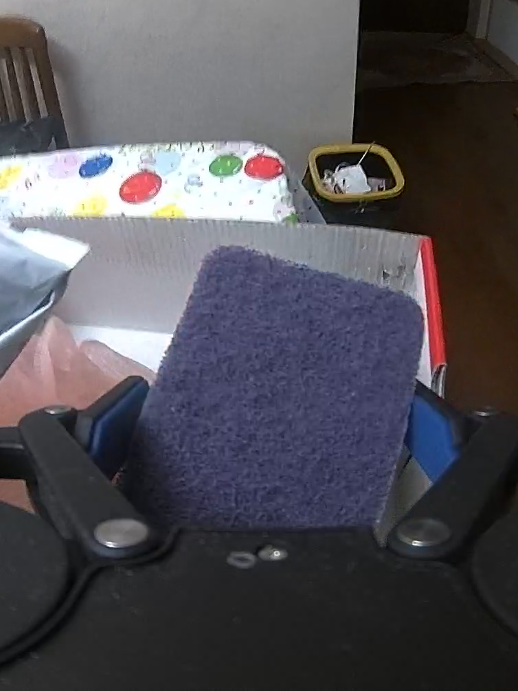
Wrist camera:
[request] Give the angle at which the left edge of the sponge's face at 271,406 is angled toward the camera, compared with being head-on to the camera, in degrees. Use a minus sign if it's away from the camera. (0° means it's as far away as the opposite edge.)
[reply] 4
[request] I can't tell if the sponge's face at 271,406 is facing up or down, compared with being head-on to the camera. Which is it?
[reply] Up
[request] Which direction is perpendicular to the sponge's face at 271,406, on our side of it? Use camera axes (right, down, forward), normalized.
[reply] (0.04, -0.34, -0.94)
